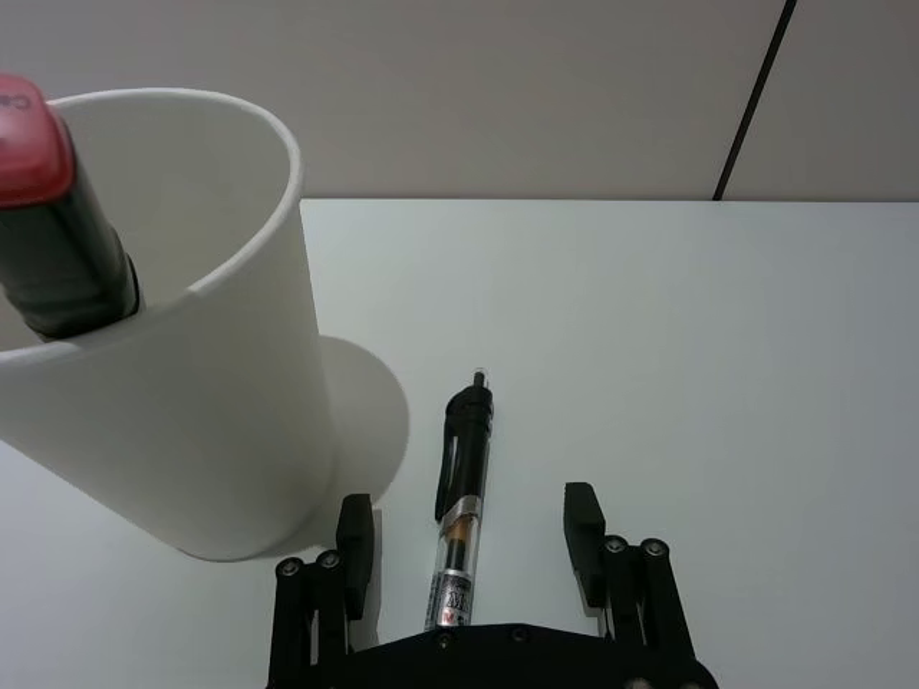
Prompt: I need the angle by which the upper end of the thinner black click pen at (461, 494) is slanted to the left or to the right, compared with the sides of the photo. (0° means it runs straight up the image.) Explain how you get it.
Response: Ends: upper (472, 370); lower (449, 632)
Result: 5 degrees right

